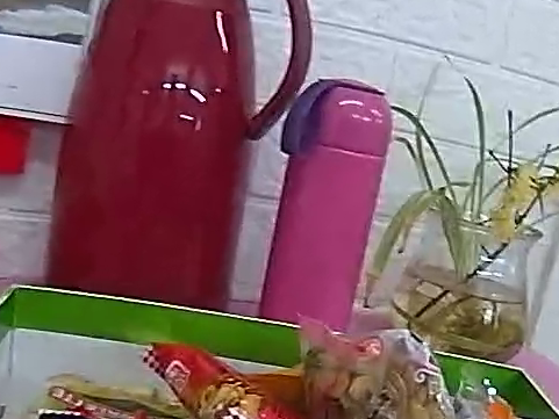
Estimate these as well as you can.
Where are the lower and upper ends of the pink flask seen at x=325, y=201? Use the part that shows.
x=307, y=325 and x=343, y=78
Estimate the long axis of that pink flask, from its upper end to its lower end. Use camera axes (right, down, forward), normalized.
(-0.13, 0.97, 0.18)
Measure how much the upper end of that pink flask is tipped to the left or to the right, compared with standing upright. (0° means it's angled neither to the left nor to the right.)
Left by 3 deg
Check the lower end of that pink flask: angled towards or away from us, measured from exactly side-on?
Away
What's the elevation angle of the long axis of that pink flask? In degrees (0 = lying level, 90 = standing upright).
87 deg
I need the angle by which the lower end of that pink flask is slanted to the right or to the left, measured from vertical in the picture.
Left by 8 deg
